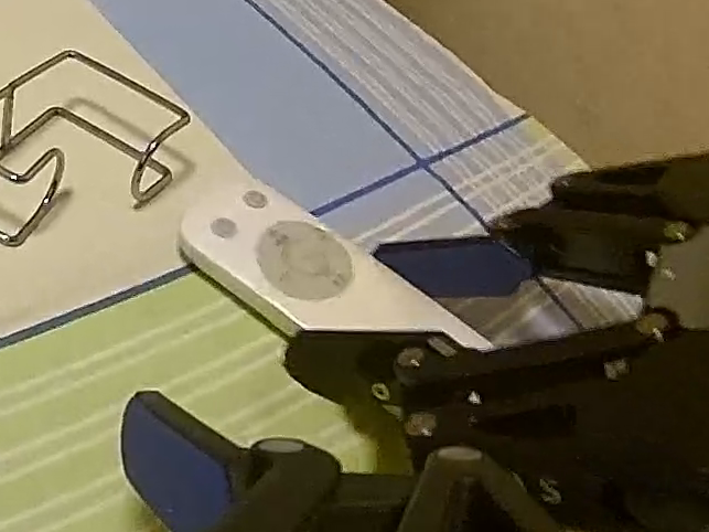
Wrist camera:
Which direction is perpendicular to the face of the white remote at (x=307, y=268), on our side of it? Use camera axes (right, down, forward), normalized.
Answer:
(0.29, -0.65, -0.70)
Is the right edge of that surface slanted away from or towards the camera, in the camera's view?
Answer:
away
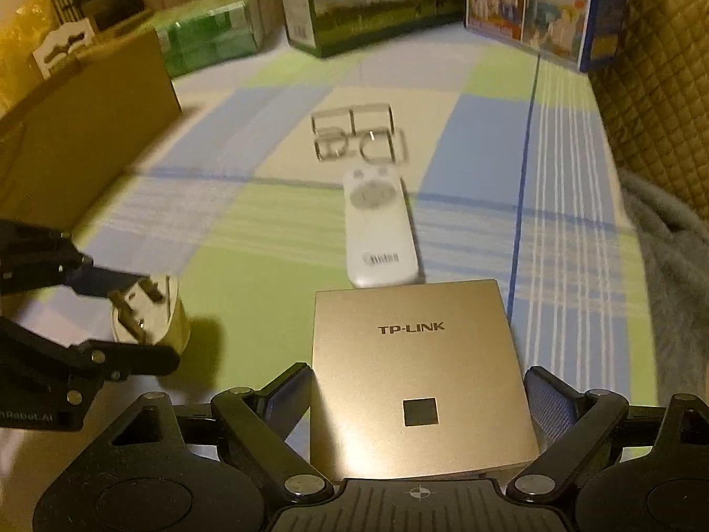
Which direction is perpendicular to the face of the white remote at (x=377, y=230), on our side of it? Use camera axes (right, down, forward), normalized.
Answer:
(-0.19, -0.63, -0.75)
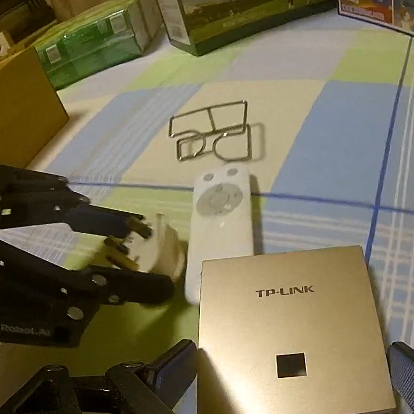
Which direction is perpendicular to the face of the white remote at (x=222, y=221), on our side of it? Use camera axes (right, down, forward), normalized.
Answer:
(-0.33, -0.68, -0.66)
